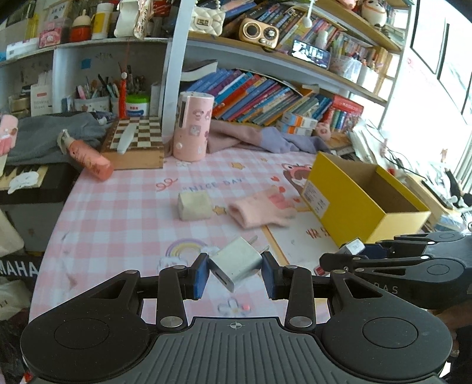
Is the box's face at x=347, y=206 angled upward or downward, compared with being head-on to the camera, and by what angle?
1° up.

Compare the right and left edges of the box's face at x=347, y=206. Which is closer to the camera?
Right.

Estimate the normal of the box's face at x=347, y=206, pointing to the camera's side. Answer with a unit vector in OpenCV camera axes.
x=-0.94, y=-0.04, z=-0.33

